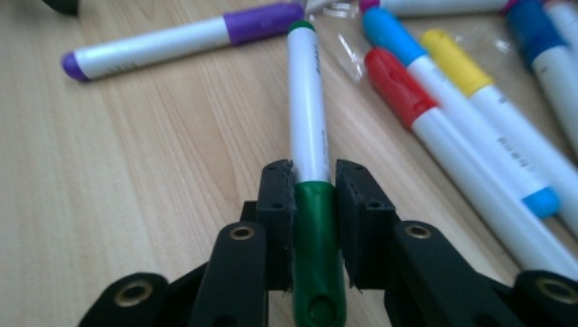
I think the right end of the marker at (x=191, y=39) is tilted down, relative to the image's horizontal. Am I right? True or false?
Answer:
false
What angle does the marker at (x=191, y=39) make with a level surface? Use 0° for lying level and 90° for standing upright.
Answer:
1 deg
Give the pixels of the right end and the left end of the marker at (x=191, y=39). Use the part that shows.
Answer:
(x=303, y=14) and (x=63, y=69)
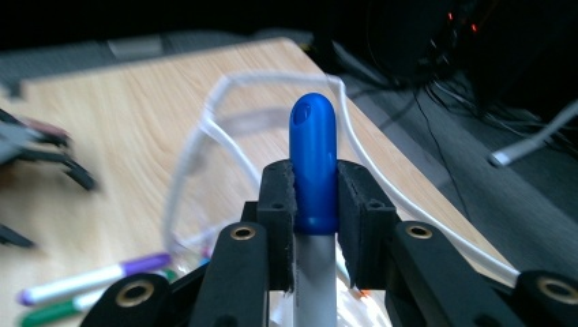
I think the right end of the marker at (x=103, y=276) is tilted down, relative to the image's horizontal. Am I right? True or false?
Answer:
false
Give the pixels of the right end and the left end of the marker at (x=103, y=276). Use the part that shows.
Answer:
(x=169, y=256) and (x=17, y=302)
